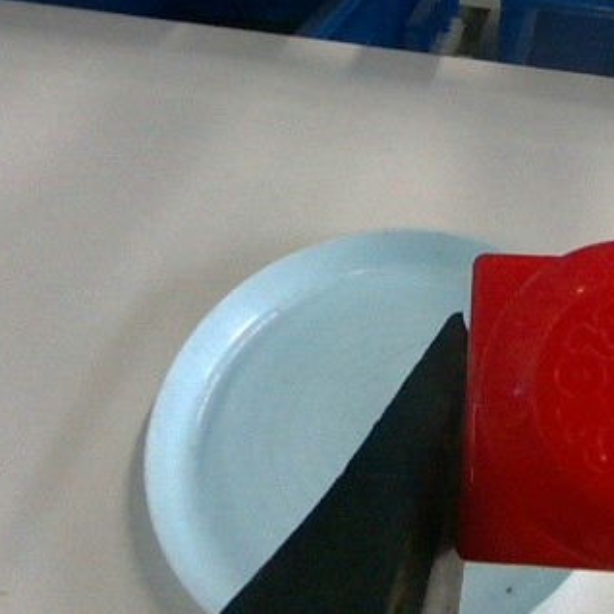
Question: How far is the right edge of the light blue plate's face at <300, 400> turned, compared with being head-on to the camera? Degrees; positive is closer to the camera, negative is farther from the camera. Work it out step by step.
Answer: Normal (right, down, forward): x=-0.11, y=-0.59, z=-0.80
Result: 8

